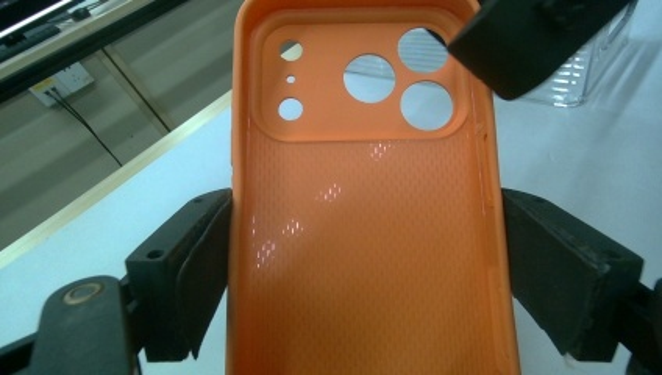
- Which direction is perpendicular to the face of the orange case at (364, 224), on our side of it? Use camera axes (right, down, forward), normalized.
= (0.00, -0.16, -0.99)
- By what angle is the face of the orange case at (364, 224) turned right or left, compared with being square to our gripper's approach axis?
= 0°
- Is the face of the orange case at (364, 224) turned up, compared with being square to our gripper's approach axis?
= Yes
